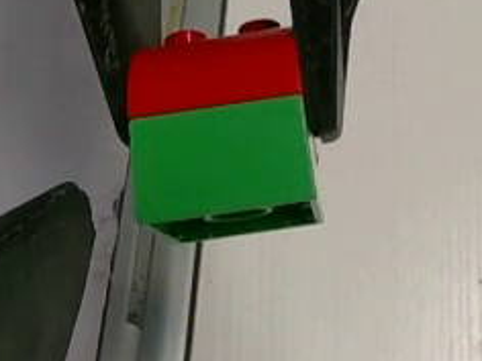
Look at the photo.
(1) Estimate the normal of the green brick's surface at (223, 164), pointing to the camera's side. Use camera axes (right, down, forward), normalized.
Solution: [-0.16, -0.18, -0.97]
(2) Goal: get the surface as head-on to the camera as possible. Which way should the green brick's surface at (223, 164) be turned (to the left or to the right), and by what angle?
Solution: Turn it right by 11 degrees.
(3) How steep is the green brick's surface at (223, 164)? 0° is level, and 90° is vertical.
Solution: 11 degrees.
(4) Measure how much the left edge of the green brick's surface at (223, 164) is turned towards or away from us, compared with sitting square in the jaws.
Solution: Away by 3 degrees.
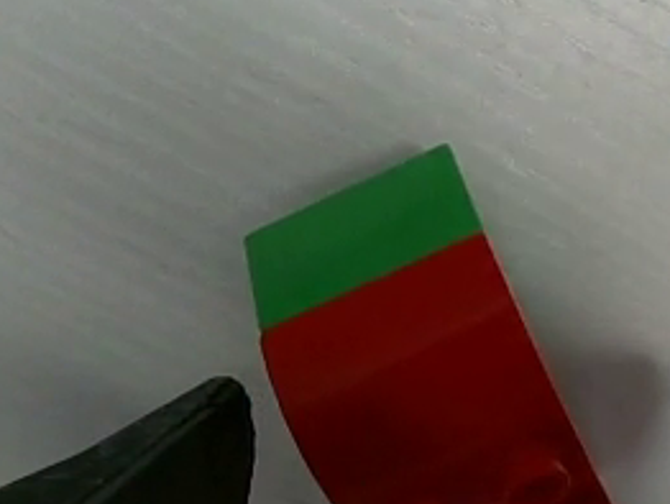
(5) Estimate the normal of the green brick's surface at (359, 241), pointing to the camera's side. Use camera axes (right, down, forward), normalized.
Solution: [-0.40, -0.74, -0.53]
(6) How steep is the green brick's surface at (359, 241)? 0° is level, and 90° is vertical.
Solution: 68 degrees.
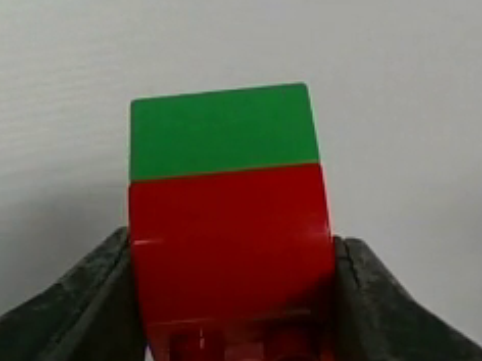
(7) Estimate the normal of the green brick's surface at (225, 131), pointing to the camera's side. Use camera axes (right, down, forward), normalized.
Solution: [-0.05, -0.62, -0.79]
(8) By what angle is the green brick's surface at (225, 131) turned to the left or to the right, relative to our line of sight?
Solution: Left by 5 degrees.
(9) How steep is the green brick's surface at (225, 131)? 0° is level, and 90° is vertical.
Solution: 51 degrees.
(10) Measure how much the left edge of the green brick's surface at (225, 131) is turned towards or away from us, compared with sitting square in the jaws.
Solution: Away by 1 degree.
